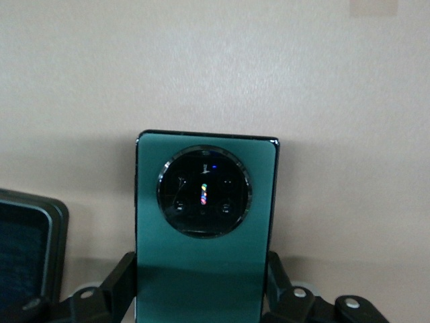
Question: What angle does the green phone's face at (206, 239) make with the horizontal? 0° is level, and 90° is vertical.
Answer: 3 degrees

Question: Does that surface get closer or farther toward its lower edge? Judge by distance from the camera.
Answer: Farther

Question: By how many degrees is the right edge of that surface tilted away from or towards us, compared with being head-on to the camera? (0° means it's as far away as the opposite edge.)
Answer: 2 degrees towards us

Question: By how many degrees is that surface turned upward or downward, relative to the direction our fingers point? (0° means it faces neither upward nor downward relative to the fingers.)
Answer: 7 degrees downward

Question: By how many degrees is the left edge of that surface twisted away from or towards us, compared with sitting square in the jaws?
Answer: 0 degrees

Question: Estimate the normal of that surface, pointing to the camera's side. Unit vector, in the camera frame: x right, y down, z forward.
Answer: x=0.00, y=0.20, z=-0.98

